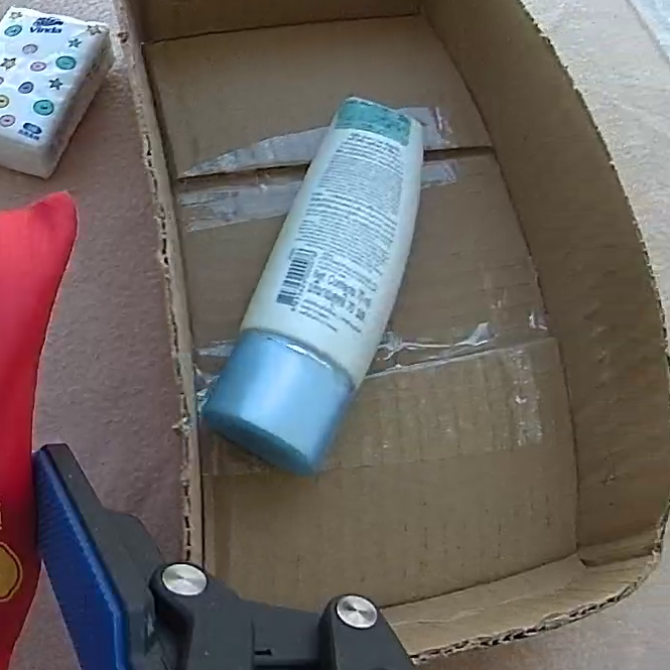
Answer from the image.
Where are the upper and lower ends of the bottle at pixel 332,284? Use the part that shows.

386,105 and 255,454

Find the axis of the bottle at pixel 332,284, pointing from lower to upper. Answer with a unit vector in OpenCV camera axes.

(0.36, -0.83, 0.43)

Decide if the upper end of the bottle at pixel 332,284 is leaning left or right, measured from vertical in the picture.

right

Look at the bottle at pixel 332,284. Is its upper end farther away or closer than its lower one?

farther away

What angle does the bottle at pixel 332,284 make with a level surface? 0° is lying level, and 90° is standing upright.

3 degrees

